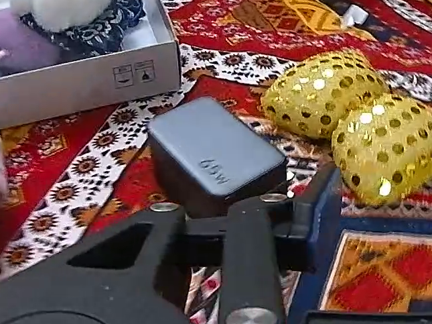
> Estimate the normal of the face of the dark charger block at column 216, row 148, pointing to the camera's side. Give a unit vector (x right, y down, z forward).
x=-0.07, y=-0.73, z=-0.68
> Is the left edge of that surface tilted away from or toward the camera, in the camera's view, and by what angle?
away from the camera by 5 deg
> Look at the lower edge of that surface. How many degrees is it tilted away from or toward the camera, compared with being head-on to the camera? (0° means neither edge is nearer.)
toward the camera by 48 deg
